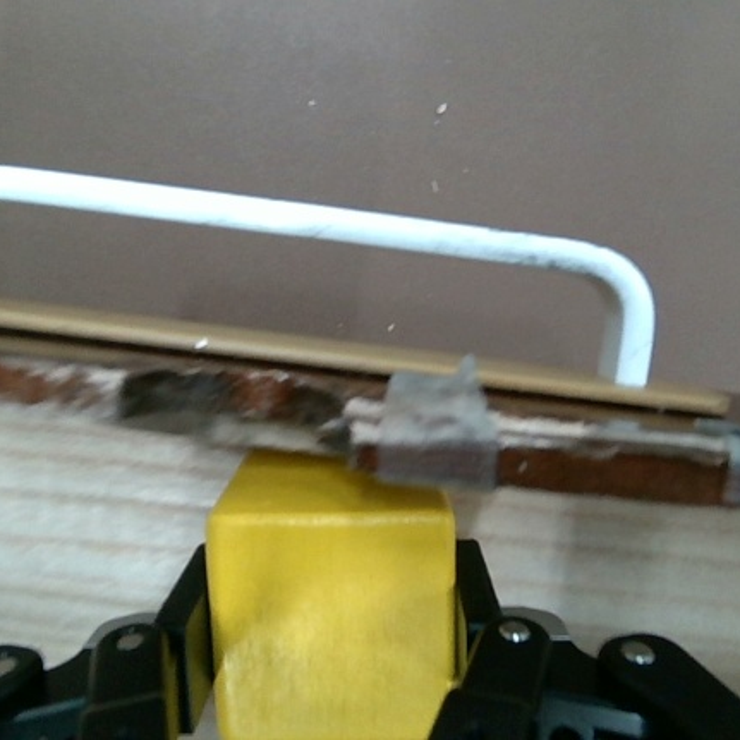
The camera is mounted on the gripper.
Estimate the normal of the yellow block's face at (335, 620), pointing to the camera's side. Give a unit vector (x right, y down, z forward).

x=0.01, y=0.12, z=-0.99

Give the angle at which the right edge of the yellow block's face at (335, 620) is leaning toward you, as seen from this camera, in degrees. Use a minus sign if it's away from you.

2

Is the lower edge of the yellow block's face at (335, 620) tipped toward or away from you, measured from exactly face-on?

away

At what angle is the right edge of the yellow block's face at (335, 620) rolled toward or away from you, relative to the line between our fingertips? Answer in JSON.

{"direction": "away", "degrees": 1}

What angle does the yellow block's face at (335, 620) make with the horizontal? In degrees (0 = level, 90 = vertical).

5 degrees

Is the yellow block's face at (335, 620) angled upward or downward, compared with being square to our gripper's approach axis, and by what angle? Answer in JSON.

{"direction": "up", "degrees": 3}

